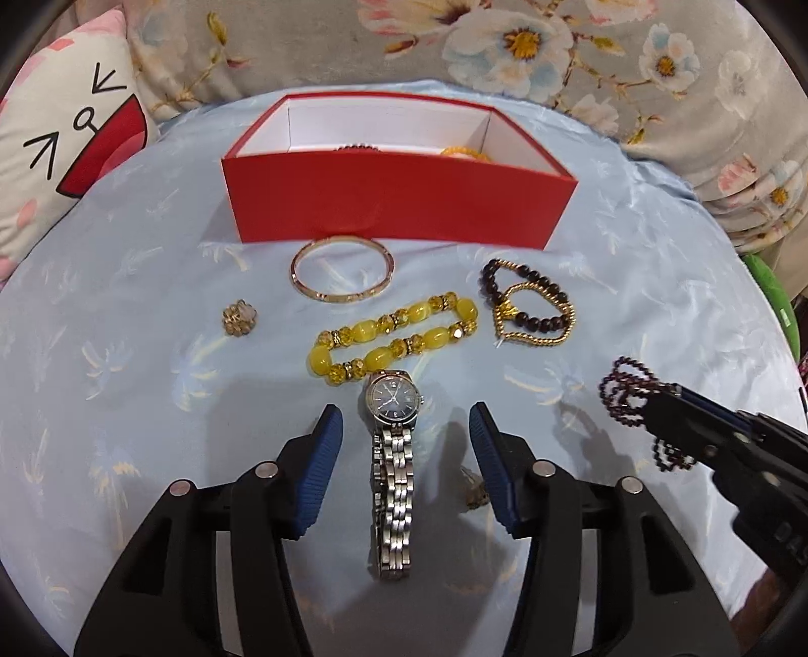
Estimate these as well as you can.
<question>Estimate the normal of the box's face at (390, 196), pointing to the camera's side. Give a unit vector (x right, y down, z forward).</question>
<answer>(0.10, 0.82, -0.57)</answer>
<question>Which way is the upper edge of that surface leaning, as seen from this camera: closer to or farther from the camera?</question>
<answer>Closer to the camera</answer>
